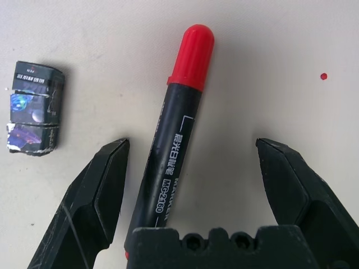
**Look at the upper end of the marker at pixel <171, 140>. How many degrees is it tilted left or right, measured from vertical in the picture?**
right by 16°

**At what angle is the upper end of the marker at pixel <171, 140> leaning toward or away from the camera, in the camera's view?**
toward by 4°

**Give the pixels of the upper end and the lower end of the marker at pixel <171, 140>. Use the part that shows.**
<203, 25> and <137, 260>

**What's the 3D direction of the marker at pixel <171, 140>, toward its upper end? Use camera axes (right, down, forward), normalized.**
[0.27, -0.96, -0.01]

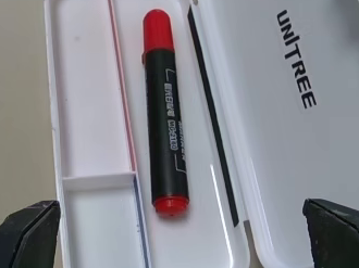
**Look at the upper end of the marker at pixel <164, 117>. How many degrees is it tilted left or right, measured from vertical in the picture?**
left by 5°

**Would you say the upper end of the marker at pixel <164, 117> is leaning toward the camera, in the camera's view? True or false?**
false

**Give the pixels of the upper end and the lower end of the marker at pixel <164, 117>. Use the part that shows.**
<155, 10> and <173, 216>

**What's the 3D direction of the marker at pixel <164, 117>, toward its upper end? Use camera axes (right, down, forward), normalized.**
[-0.09, -0.86, 0.49]

